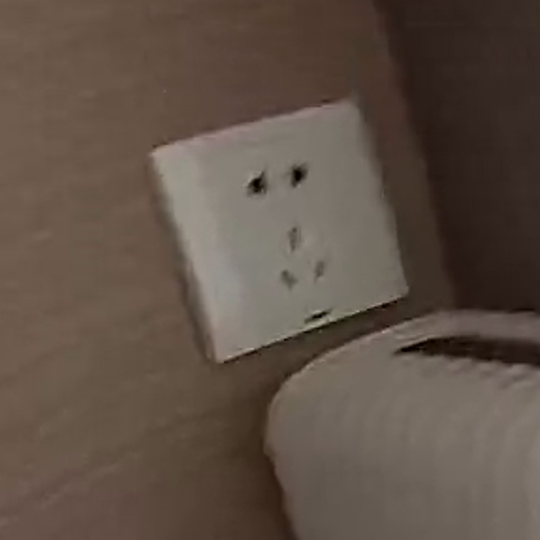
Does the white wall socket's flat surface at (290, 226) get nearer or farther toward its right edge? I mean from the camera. Farther
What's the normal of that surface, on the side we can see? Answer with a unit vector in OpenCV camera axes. (0.50, -0.05, -0.86)
